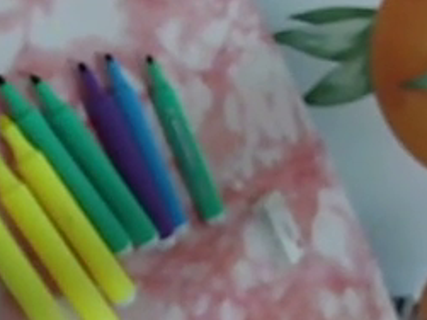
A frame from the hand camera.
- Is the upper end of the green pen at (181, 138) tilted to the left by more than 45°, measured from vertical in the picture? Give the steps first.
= Ends: upper (146, 58); lower (216, 219)
Result: No.
